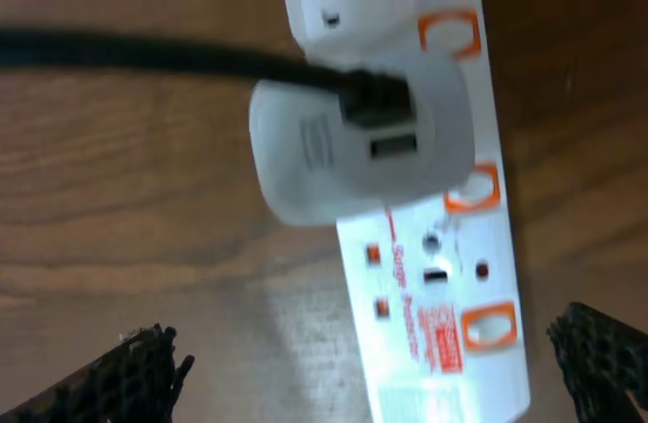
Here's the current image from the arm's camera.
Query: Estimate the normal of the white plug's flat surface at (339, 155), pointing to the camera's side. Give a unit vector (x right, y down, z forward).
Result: (-0.28, 0.20, -0.94)
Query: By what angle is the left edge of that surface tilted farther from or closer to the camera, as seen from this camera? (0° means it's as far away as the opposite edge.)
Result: Farther from the camera by 14°.
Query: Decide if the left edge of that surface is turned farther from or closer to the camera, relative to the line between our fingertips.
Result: Farther from the camera.
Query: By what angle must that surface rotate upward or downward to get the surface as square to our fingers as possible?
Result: Turn it downward by 13°.
